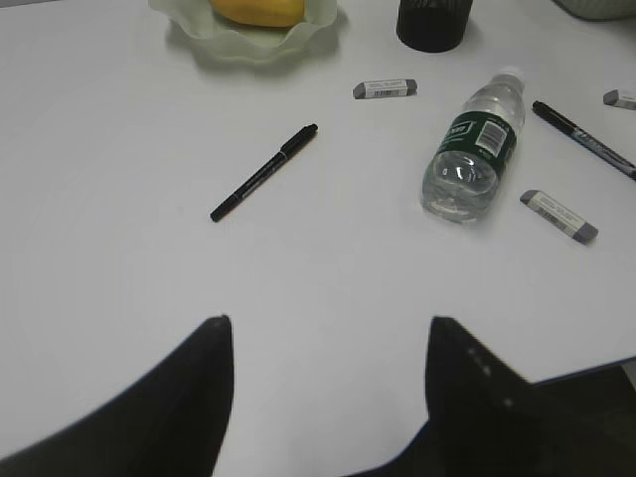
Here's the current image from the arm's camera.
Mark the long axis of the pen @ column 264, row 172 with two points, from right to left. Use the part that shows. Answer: column 316, row 125 and column 212, row 220
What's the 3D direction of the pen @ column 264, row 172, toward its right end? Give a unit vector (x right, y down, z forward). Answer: x=0.62, y=-0.67, z=0.41
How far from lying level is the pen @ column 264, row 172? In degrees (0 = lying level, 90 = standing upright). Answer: 1 degree
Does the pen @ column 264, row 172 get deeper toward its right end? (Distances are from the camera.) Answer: yes
